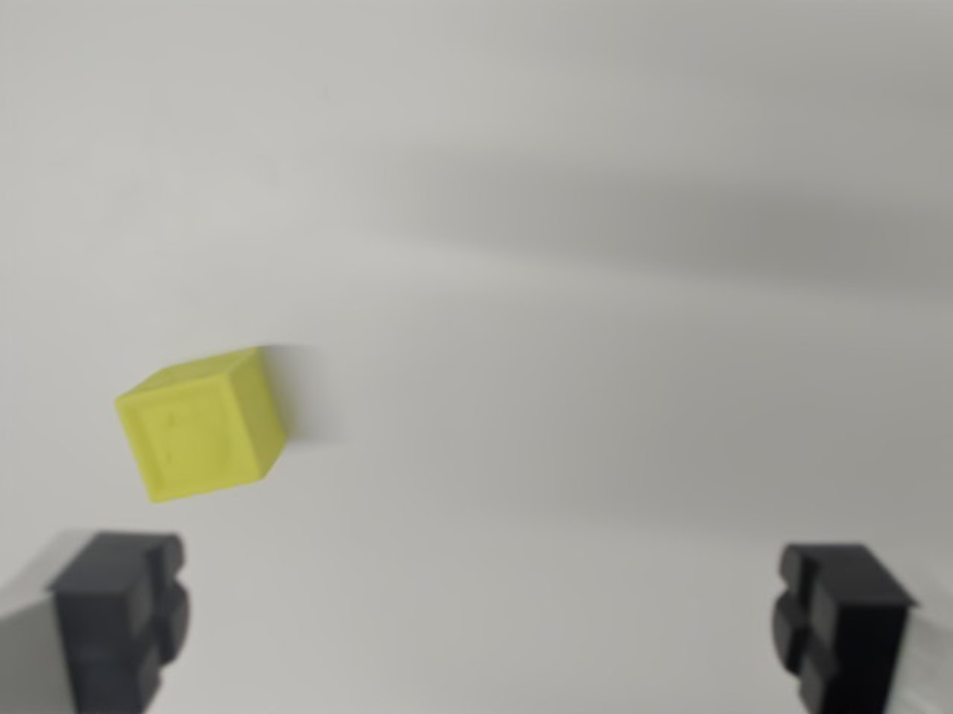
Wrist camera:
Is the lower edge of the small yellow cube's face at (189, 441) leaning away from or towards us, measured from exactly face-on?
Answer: Away.
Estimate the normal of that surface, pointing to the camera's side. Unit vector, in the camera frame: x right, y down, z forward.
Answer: x=-0.01, y=0.19, z=-0.98
